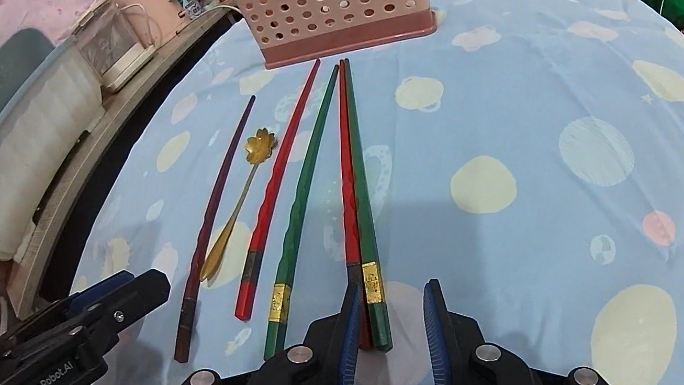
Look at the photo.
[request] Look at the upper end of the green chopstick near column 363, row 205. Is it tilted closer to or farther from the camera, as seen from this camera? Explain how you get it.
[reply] Ends: upper column 346, row 58; lower column 384, row 351
Axis, lower to upper (right, down, forward): [-0.06, -0.75, 0.66]
Result: farther from the camera
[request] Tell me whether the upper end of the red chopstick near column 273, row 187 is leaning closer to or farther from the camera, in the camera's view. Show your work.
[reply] Ends: upper column 318, row 59; lower column 241, row 320
Axis, lower to upper (right, down, forward): [0.11, -0.79, 0.60]
Result: farther from the camera
